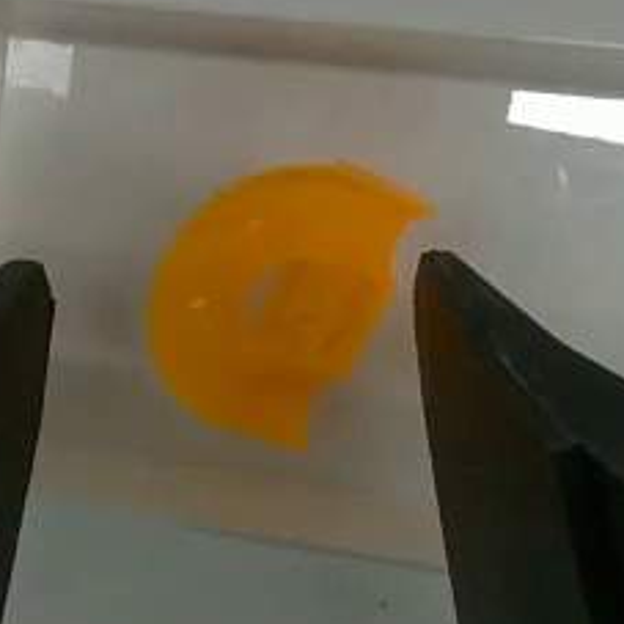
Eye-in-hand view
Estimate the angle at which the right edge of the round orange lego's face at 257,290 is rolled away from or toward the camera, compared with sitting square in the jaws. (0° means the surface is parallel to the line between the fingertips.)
8° toward

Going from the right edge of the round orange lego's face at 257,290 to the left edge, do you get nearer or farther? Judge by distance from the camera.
Farther

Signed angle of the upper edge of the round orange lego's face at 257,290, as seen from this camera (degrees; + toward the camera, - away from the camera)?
-2

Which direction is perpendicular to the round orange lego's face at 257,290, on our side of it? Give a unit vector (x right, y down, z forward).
[-0.11, -0.01, -0.99]

